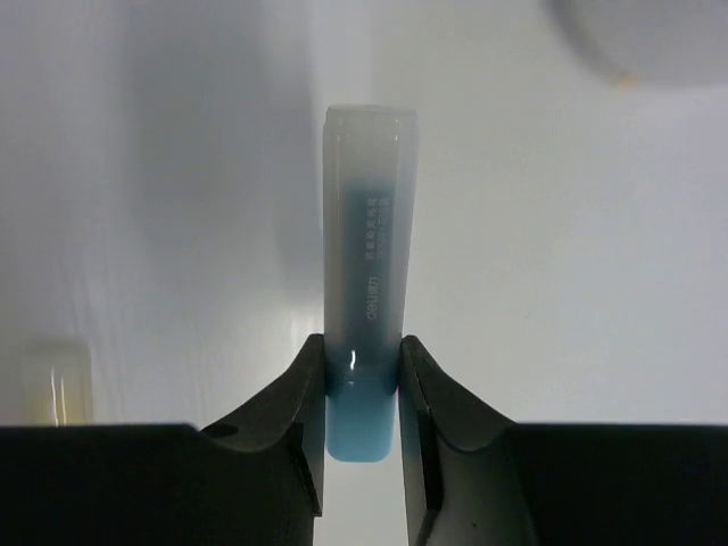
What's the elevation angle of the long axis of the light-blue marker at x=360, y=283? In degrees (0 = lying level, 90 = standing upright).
12°
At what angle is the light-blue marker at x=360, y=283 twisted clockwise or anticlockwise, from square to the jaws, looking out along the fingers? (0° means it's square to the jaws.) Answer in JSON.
{"direction": "clockwise", "degrees": 1}
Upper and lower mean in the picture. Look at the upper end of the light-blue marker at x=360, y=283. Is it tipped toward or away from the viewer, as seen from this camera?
Toward
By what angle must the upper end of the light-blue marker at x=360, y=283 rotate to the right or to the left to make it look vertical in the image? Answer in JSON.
{"turn": "none", "degrees": 0}
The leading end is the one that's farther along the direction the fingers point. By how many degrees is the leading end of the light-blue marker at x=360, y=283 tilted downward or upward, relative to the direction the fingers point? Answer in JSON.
{"direction": "up", "degrees": 65}
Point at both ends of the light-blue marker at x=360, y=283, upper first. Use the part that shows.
x=360, y=106 and x=361, y=461
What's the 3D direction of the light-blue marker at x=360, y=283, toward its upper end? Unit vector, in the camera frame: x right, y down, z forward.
x=0.00, y=-0.92, z=-0.39
